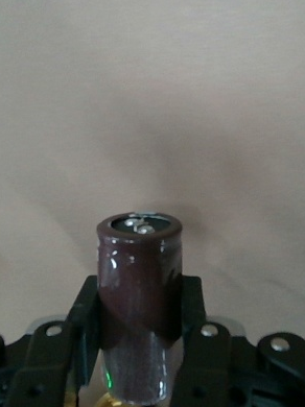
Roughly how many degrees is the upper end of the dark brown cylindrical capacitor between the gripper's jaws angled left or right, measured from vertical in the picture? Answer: 0°.
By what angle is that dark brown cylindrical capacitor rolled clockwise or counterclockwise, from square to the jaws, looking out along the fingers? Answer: Clockwise by 2°.
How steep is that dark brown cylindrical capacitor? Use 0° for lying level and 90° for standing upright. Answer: 3°.
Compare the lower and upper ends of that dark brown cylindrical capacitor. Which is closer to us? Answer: Upper.
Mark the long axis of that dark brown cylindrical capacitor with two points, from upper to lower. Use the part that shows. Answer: (142,213) and (140,404)
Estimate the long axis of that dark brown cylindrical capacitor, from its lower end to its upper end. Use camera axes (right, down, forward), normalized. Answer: [0.01, -0.97, -0.24]
